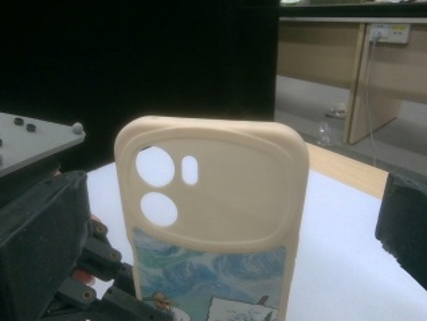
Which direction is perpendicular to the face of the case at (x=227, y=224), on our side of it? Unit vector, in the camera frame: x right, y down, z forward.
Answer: x=-0.15, y=0.40, z=-0.91
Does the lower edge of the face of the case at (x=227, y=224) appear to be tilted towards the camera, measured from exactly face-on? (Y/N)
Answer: N
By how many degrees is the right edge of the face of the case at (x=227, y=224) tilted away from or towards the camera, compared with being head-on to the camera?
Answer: Towards by 8 deg
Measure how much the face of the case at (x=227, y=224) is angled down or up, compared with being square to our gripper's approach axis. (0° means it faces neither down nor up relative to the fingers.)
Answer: Down by 6 deg
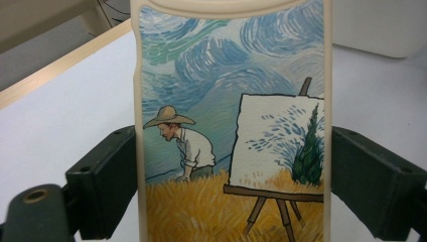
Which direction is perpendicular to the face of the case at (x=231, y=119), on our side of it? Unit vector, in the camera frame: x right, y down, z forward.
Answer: x=-0.03, y=0.02, z=-1.00
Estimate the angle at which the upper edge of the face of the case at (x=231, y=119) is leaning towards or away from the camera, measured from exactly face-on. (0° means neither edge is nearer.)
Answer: Towards by 1 deg
